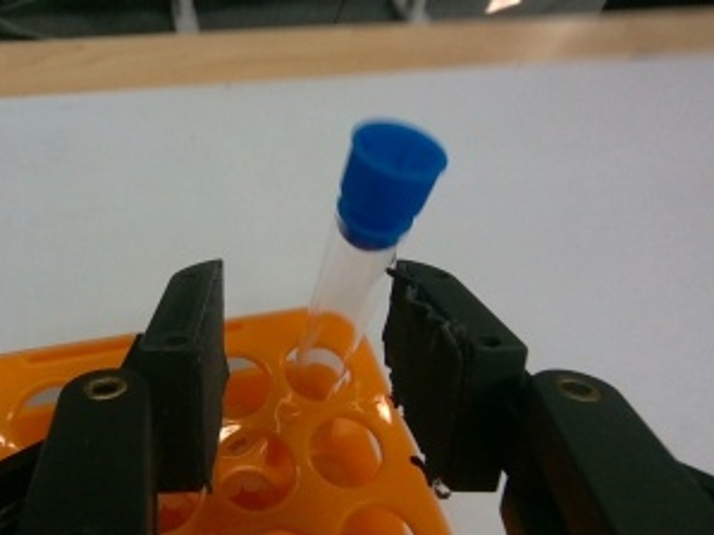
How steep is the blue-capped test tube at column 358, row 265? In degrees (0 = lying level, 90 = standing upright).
89°.
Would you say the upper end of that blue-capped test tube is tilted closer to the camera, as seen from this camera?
Yes.
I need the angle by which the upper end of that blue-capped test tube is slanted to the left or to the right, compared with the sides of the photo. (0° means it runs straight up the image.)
20° right.
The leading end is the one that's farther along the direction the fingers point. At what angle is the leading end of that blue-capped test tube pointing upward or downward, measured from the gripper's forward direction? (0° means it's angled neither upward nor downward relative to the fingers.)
55° down.
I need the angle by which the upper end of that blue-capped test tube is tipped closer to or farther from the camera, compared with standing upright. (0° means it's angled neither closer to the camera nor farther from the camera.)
0°.
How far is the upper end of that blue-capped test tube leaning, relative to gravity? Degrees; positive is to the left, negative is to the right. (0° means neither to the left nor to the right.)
0
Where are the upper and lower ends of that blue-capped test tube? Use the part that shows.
column 407, row 125 and column 310, row 397
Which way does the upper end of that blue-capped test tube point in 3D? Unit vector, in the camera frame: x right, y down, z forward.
(0.22, -0.64, -0.74)
